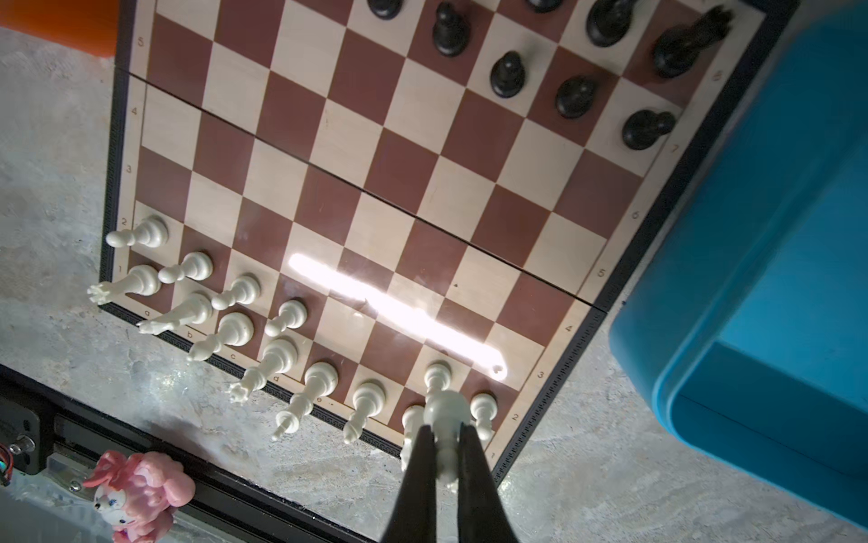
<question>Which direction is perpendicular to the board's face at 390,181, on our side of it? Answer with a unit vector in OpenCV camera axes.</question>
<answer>x=-0.15, y=0.28, z=-0.95</answer>
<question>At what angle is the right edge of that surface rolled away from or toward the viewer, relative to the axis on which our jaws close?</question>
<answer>7° toward</answer>
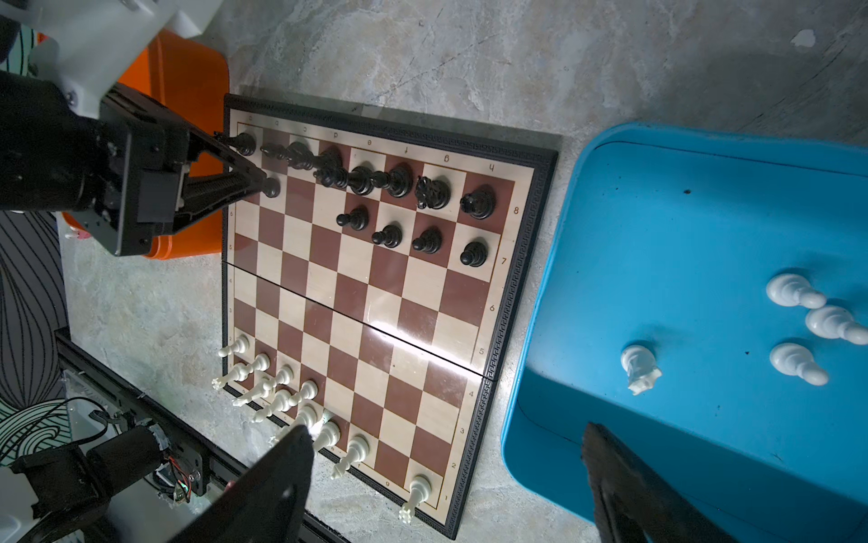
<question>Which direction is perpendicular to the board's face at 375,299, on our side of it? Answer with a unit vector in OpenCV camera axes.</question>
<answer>x=-0.41, y=0.18, z=-0.89</answer>
